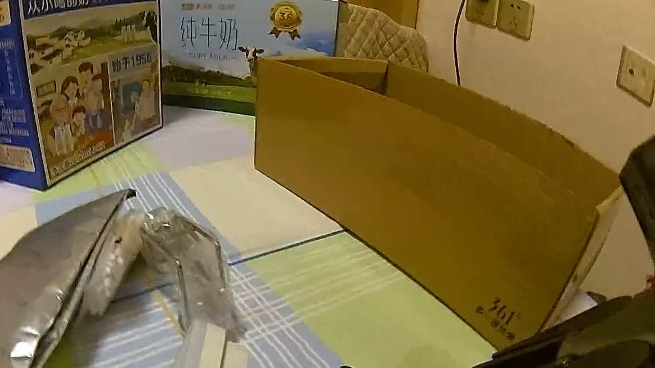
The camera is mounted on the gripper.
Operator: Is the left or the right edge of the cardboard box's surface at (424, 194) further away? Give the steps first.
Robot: Normal (right, down, forward): x=-0.72, y=0.22, z=-0.66
Result: left
